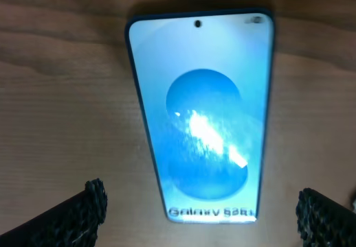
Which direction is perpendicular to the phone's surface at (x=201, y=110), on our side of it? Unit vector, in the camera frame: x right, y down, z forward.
x=-0.14, y=0.49, z=-0.86

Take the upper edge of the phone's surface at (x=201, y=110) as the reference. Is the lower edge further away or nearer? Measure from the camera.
further away

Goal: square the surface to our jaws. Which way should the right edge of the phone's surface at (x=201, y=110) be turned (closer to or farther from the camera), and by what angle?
turn it 3 degrees farther from the camera

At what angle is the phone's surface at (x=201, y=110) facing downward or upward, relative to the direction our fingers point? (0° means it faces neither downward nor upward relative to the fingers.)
4 degrees down

